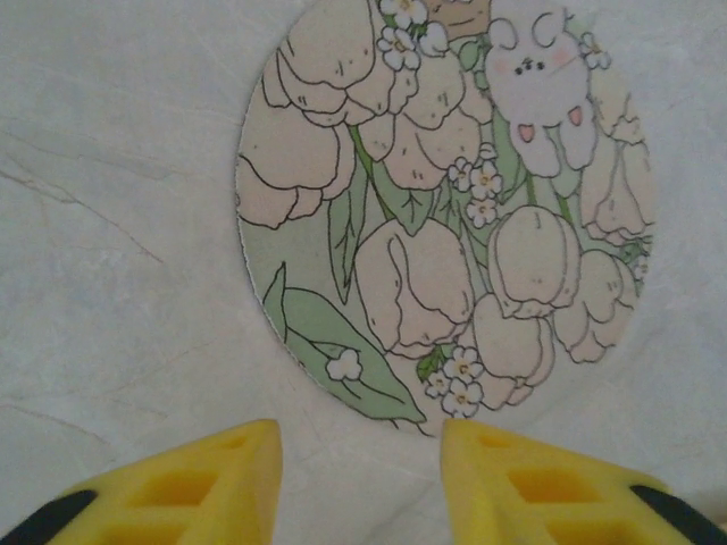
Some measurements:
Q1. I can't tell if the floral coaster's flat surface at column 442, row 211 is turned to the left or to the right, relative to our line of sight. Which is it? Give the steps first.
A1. Normal (right, down, forward): (0.35, -0.01, -0.94)
Result: To the right.

